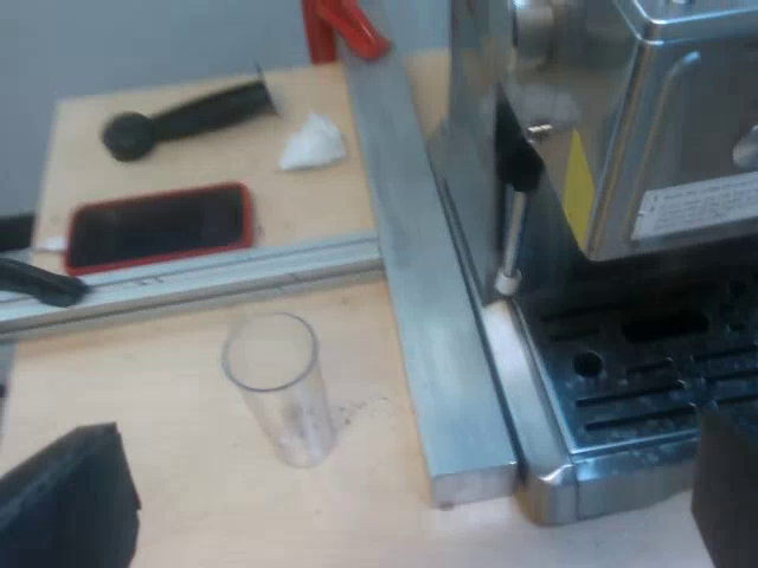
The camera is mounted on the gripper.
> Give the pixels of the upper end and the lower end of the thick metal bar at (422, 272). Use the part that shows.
(364, 39) and (479, 500)
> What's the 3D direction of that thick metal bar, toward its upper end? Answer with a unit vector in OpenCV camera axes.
[-0.16, -0.79, 0.60]
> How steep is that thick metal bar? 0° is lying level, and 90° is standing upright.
0 degrees
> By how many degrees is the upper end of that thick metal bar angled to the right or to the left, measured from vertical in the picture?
14 degrees left
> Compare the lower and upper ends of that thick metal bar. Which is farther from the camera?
upper
